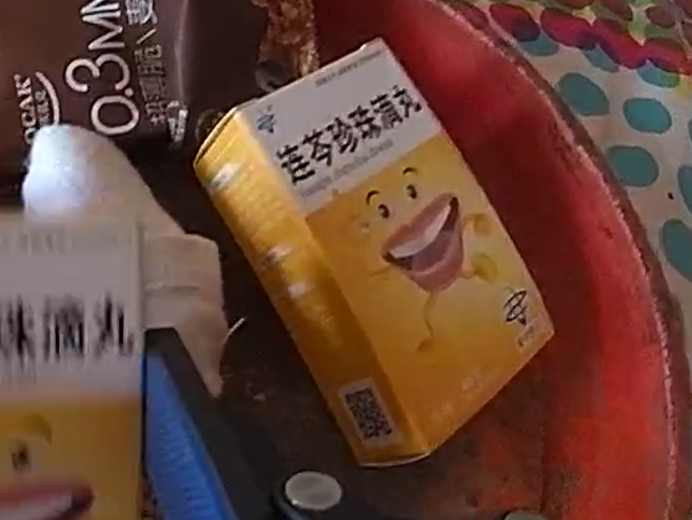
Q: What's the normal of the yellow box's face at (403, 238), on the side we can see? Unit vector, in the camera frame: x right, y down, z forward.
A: [0.49, -0.28, -0.83]
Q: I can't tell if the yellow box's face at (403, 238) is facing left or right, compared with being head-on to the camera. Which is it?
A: Right.
